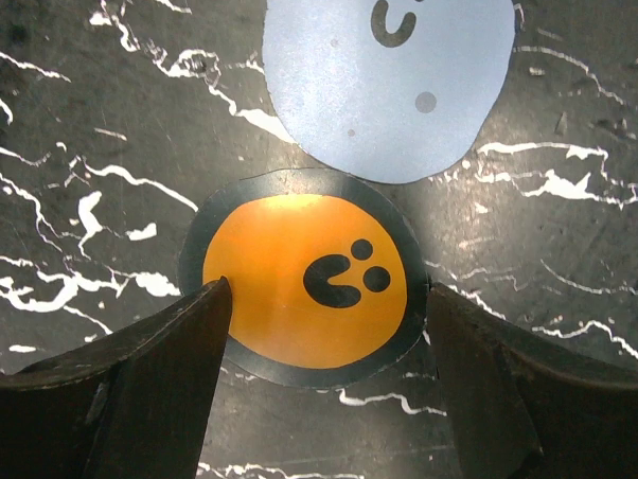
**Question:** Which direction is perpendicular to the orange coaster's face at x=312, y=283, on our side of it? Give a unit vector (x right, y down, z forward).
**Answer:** [-0.06, 0.18, -0.98]

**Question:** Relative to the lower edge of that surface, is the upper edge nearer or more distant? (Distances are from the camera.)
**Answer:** nearer

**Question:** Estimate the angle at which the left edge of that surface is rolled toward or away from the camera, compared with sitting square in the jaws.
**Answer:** 1 deg away from the camera

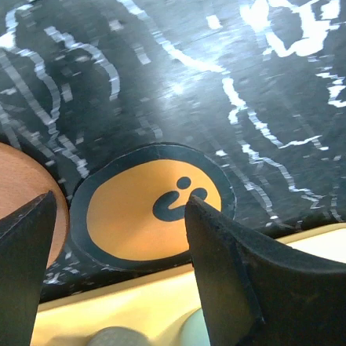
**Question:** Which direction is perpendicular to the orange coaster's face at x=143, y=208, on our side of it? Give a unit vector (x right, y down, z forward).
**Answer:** [0.27, 0.46, -0.85]

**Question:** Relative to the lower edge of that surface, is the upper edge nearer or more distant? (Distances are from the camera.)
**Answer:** nearer

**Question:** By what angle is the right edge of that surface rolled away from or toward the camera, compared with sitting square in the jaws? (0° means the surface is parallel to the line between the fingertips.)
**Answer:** 8 deg away from the camera

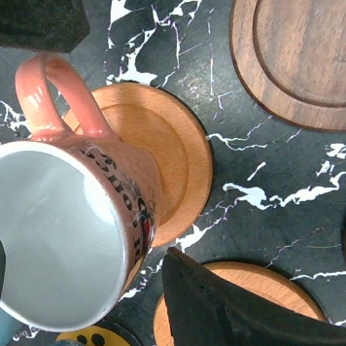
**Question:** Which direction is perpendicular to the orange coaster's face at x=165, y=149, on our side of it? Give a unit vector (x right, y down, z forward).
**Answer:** [-0.23, 0.19, -0.95]

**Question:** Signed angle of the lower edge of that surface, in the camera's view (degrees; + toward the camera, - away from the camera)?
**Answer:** -8

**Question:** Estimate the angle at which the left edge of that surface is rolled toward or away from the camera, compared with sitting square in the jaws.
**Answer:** 25 deg away from the camera

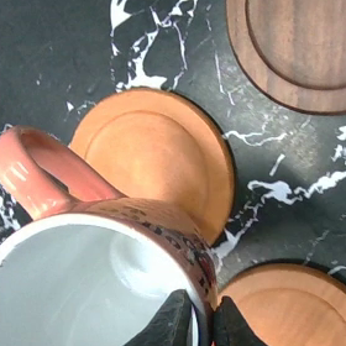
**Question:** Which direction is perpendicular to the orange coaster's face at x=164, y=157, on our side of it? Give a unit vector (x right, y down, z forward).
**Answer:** [-0.40, 0.14, -0.91]

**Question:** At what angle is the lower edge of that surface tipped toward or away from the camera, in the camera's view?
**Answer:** 7 deg away from the camera

